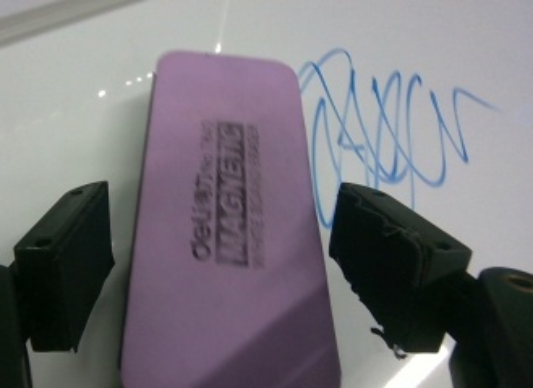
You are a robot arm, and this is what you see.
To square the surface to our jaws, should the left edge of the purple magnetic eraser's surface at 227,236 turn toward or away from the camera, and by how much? turn it away from the camera by 5°
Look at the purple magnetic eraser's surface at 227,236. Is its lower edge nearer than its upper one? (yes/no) yes
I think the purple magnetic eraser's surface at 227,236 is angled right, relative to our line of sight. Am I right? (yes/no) yes
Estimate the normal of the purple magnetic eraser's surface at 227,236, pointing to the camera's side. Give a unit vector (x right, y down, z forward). x=0.27, y=-0.45, z=-0.85
